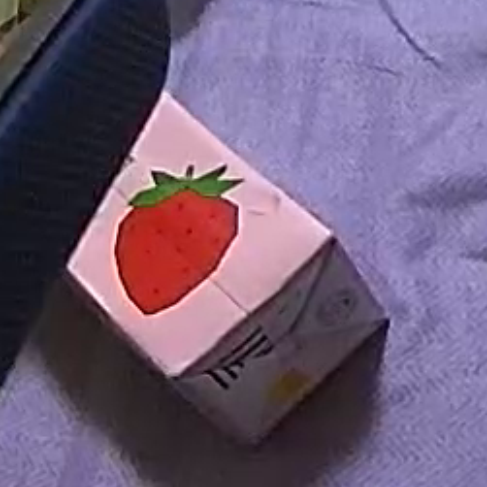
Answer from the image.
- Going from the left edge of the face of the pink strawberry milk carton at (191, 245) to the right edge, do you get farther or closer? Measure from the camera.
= Closer
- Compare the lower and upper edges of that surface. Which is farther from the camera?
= The upper edge
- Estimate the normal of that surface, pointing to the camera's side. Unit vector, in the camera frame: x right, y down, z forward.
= x=-0.36, y=-0.53, z=-0.77
